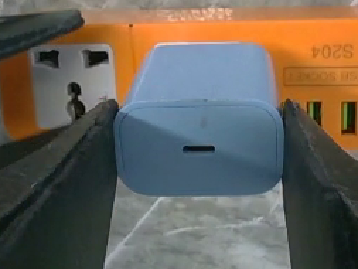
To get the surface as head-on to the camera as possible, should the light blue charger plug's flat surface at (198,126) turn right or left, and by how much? turn it right by 5°
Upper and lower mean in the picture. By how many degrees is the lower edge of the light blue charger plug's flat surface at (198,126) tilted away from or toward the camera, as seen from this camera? away from the camera by 27°
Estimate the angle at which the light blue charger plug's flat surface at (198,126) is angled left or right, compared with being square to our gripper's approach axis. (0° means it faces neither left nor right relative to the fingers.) left by 2°
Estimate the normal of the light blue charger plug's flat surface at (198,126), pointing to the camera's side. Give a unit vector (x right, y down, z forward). [-0.11, 0.46, -0.88]
